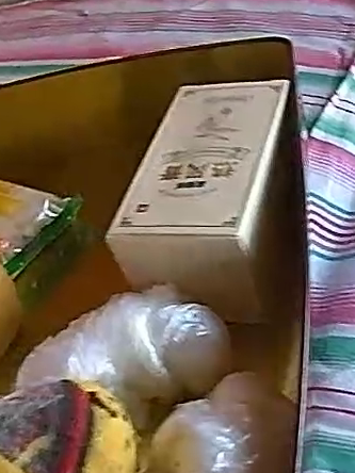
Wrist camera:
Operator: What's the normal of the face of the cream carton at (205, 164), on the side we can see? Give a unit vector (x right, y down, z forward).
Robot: x=-0.28, y=-0.70, z=-0.66
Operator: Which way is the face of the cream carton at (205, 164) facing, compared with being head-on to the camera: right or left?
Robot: left
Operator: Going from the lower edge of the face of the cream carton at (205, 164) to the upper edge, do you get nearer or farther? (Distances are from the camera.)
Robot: farther
